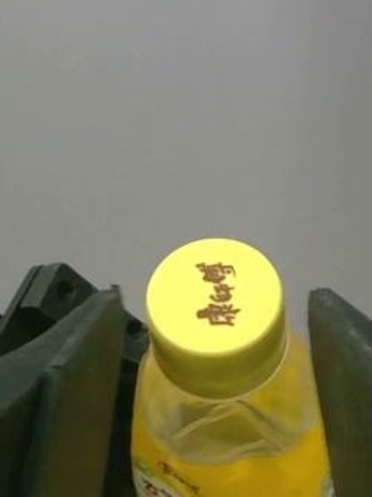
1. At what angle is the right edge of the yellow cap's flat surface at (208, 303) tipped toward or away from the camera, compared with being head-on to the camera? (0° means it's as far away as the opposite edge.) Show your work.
Normal (right, down, forward): [-0.12, -0.51, -0.85]
Result: 6 degrees toward the camera
